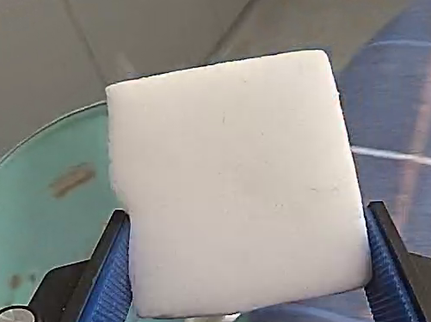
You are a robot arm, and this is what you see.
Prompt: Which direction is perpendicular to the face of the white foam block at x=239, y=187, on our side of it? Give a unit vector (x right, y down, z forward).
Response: [-0.10, -0.22, -0.97]

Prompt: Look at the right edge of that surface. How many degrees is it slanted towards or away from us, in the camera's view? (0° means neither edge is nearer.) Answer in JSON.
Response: {"direction": "towards", "degrees": 3}

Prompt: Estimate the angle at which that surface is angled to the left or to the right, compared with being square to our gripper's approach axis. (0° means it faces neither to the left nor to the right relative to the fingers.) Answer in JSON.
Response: {"direction": "left", "degrees": 4}

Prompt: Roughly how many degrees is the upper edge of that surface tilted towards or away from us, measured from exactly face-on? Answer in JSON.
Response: {"direction": "away", "degrees": 10}

